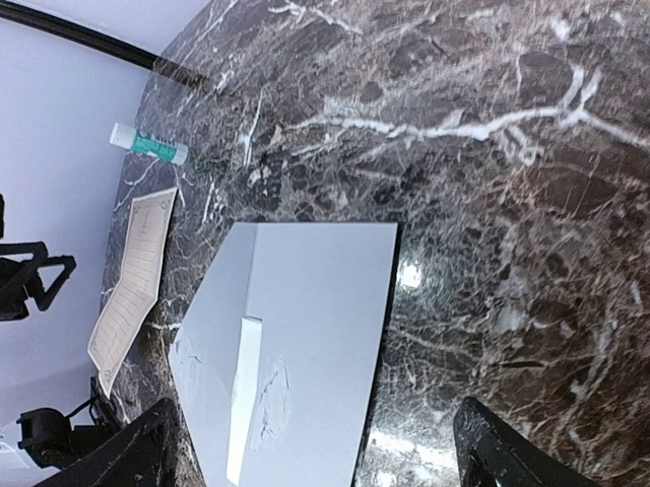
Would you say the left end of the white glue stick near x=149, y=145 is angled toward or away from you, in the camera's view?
toward me

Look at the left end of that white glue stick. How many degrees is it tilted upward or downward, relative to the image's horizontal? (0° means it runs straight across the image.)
upward by 19 degrees

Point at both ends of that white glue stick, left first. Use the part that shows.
x=111, y=132 and x=186, y=158

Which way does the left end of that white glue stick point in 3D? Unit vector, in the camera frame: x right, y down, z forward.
[-0.66, -0.19, -0.72]

